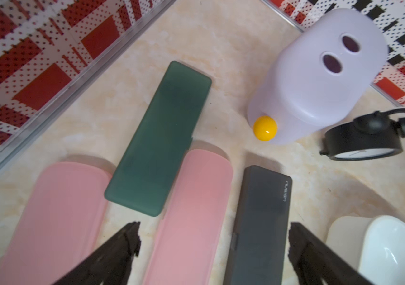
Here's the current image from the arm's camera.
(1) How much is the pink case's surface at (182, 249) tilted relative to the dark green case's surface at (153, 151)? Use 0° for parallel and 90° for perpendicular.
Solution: 6°.
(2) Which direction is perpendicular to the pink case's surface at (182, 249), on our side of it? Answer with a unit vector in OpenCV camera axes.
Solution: (0.15, -0.23, -0.96)
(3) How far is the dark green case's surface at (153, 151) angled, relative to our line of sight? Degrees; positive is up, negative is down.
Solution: 8
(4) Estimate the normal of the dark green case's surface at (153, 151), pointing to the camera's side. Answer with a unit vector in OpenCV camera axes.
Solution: (0.24, -0.18, -0.95)
